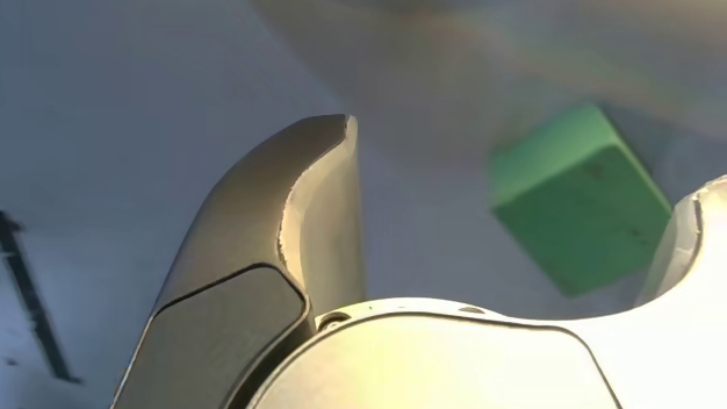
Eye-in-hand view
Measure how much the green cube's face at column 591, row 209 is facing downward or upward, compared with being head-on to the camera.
29° down
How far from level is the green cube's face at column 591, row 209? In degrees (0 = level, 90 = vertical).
3°
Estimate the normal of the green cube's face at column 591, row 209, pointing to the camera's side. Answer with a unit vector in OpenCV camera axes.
[-0.22, 0.47, -0.86]
